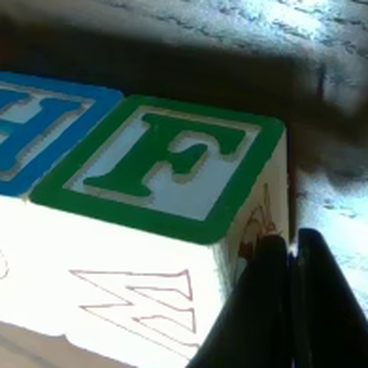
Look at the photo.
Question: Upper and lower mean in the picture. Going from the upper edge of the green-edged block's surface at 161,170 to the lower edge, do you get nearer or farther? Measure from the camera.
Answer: Nearer

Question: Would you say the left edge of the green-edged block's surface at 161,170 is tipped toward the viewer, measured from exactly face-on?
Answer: No

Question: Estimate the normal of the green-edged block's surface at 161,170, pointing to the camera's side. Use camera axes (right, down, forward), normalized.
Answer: [-0.14, -0.66, -0.73]

